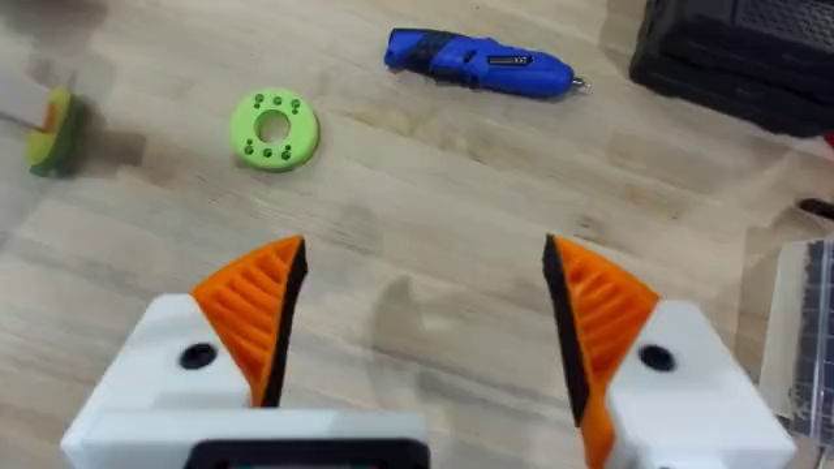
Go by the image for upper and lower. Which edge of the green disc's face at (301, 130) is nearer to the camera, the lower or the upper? lower
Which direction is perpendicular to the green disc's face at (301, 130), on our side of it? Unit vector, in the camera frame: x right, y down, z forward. [0.04, -0.14, -0.99]
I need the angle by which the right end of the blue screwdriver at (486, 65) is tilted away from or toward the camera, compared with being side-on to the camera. away by 3 degrees
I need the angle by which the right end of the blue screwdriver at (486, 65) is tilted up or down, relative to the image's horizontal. down by 12 degrees
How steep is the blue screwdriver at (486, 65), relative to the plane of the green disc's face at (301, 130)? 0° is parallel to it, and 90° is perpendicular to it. 1 degree
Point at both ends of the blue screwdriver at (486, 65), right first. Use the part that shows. (588, 87) and (386, 43)
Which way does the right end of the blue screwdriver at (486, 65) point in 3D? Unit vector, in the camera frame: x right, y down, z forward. [0.98, 0.21, -0.01]
